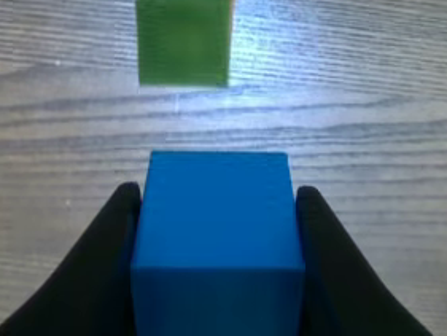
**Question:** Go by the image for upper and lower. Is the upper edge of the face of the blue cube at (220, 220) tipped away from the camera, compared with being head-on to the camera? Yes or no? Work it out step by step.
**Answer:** Normal (right, down, forward): [0.03, -0.72, -0.69]
Result: yes

